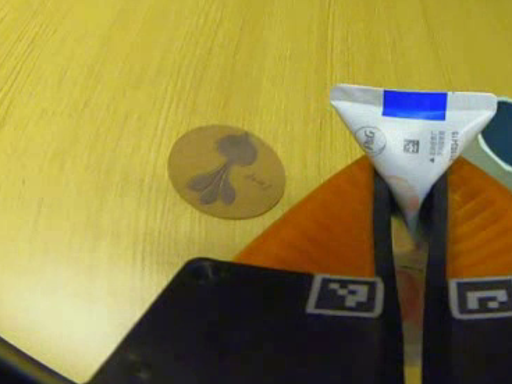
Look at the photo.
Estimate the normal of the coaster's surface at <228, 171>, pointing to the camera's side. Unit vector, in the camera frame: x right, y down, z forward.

(0.16, -0.35, -0.92)

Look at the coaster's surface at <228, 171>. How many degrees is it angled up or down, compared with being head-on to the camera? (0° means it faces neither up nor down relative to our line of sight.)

Up by 23 degrees

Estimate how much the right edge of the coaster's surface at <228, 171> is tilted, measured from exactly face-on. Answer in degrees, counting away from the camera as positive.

7

